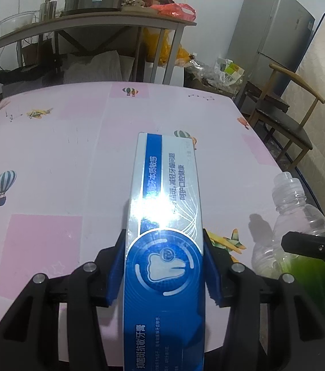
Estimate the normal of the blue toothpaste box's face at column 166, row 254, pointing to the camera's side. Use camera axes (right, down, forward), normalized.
(0.15, -0.51, -0.85)
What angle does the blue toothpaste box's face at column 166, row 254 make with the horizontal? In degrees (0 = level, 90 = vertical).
9 deg
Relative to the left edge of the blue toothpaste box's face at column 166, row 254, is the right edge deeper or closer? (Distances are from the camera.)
deeper
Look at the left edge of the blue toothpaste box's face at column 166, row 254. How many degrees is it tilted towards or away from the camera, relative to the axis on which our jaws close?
7 deg towards
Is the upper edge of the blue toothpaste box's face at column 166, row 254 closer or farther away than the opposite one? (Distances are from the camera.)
farther away
